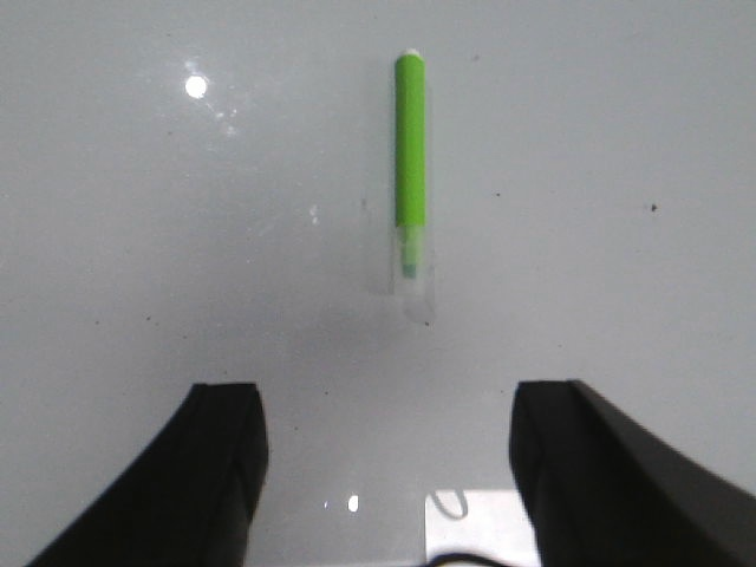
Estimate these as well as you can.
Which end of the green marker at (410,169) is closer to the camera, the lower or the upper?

the lower end

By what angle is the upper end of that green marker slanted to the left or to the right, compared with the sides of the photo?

0 degrees

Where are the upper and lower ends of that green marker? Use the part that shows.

(410,50) and (410,279)

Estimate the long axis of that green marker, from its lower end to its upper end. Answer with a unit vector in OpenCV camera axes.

x=0.01, y=-0.99, z=0.14

